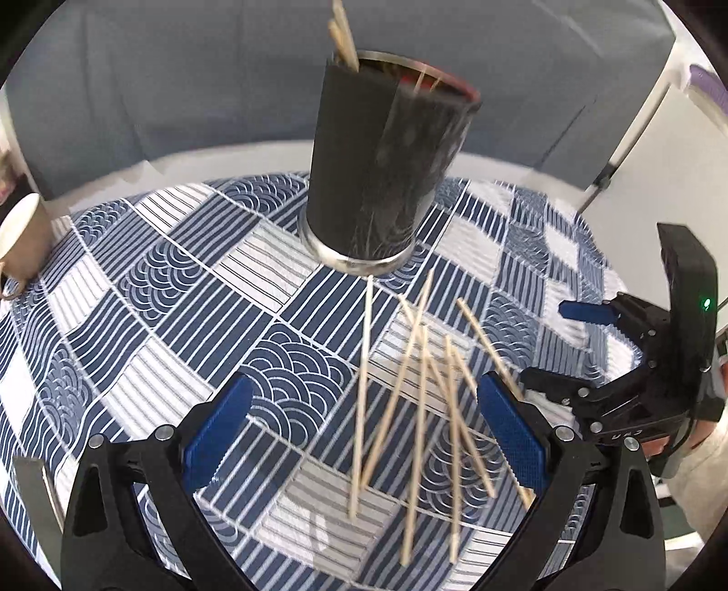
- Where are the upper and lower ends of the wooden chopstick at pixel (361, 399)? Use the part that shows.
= (370, 275) and (352, 519)
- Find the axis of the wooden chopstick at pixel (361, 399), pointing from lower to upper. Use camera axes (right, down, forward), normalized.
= x=0.06, y=-0.85, z=0.52
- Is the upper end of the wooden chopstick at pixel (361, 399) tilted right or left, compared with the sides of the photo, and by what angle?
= right by 4°
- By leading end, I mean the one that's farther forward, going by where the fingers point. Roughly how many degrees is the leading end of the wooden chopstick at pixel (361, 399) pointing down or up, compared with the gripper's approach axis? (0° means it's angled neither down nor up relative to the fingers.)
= up by 44°
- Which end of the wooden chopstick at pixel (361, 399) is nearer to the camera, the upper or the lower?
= the lower end
